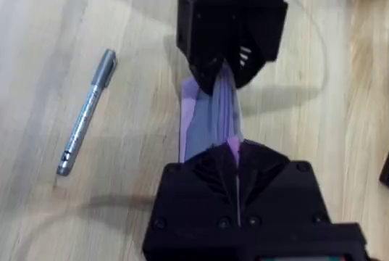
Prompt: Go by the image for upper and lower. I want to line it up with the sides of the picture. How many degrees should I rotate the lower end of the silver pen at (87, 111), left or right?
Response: turn it 23 deg right

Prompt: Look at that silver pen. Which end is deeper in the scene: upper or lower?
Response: the upper end

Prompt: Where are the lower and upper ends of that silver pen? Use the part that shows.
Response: (60, 175) and (113, 51)

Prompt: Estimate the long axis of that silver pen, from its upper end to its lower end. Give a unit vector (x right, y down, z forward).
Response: x=-0.28, y=0.94, z=-0.19

